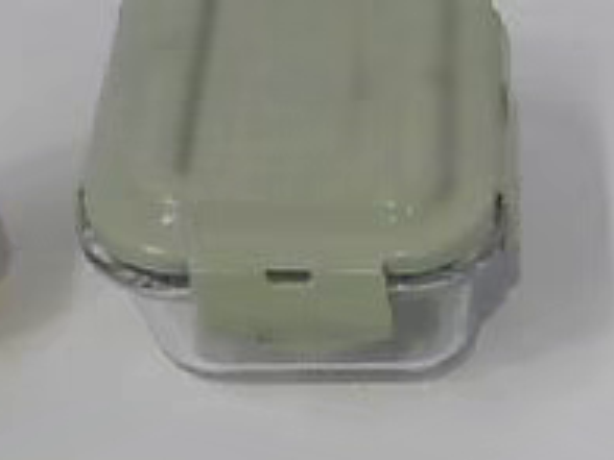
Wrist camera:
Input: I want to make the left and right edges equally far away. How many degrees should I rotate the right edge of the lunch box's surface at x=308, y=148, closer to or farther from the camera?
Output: Turn it farther from the camera by 6 degrees.
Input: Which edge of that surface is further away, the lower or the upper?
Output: The upper edge.
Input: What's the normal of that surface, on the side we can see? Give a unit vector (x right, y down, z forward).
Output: (-0.06, -0.79, -0.60)
